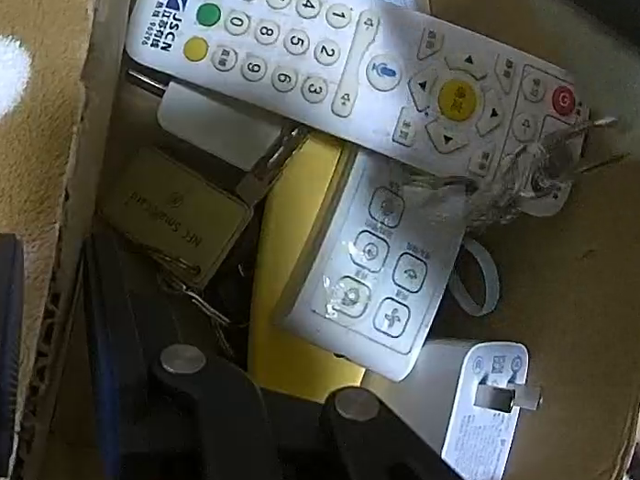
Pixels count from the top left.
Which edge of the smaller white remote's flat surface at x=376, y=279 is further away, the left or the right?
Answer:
Right.
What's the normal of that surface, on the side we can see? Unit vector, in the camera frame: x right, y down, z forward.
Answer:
(0.38, -0.03, -0.93)
